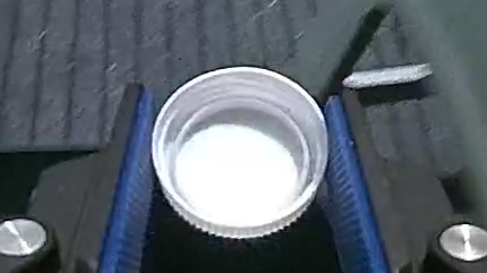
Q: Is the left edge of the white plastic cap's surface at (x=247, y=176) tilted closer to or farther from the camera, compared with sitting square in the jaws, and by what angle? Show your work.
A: Normal (right, down, forward): (0.07, -0.39, -0.92)
Line between the fingertips: (1.00, 0.00, 0.02)
Result: closer by 3°
